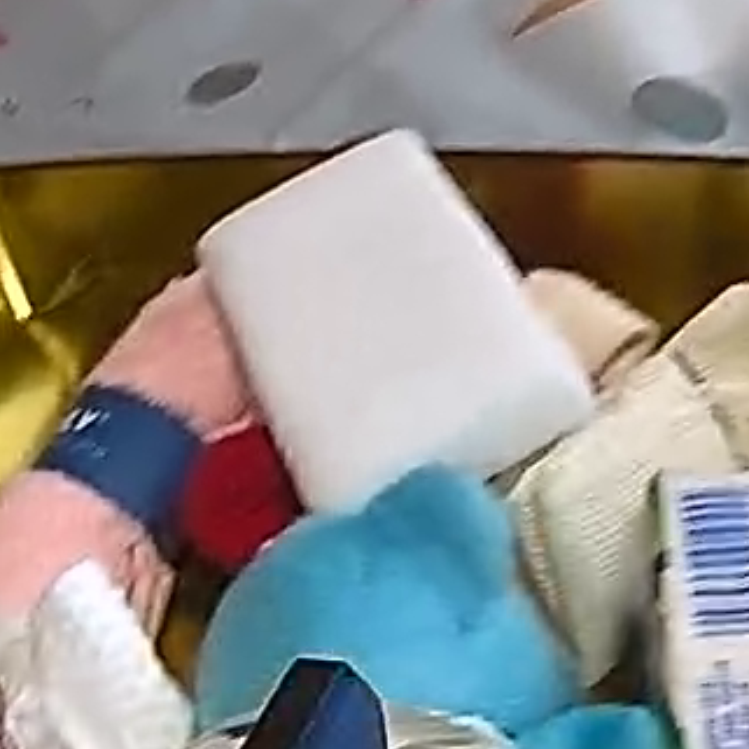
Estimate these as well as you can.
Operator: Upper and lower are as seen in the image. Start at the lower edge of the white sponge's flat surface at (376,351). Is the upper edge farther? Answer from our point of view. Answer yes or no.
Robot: yes
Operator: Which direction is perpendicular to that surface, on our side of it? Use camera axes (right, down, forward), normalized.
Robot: [-0.38, -0.72, -0.58]
